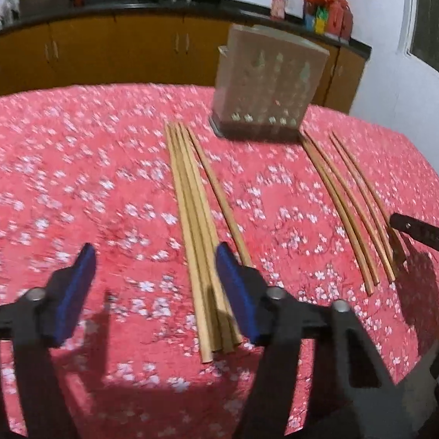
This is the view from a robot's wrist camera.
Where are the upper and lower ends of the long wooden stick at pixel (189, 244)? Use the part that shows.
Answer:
(167, 125) and (207, 362)
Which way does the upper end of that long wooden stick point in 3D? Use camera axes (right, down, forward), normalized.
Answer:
(-0.23, -0.79, 0.57)
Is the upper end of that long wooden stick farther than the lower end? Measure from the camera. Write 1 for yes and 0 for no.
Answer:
1
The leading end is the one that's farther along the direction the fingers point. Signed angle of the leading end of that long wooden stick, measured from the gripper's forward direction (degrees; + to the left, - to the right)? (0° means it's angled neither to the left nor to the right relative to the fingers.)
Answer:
4
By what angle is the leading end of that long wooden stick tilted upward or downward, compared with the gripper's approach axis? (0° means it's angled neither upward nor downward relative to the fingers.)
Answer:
Up by 30°.
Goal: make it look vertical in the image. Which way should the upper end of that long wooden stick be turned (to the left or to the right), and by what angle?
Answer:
Turn it right by 9°.
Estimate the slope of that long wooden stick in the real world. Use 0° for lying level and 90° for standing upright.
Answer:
1°.
